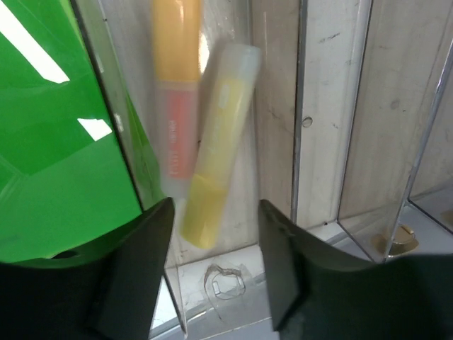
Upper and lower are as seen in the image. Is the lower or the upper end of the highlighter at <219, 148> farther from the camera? Lower.
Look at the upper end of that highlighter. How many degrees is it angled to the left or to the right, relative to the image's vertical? Right by 13°.
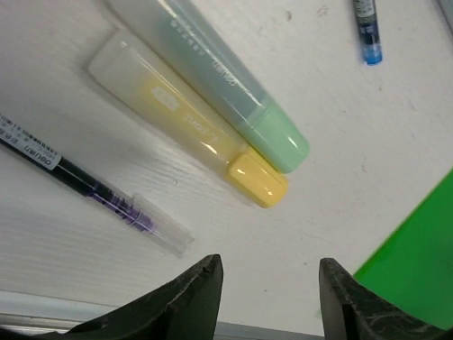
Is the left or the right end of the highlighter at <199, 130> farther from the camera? Right.
